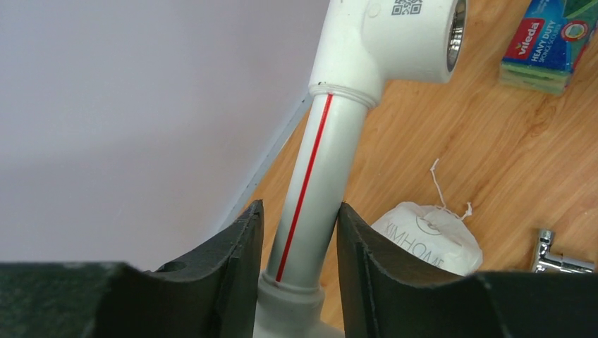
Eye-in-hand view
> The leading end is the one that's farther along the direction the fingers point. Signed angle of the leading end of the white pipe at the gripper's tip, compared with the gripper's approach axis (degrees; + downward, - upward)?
-39
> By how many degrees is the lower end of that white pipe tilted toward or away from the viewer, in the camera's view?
3 degrees away from the viewer.
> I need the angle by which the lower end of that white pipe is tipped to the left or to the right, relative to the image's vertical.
15 degrees to the left.
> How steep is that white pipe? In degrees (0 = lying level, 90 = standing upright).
0 degrees.
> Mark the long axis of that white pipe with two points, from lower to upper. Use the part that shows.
289,288 and 342,96
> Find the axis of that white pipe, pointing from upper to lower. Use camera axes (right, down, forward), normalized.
x=-0.27, y=0.96, z=0.00
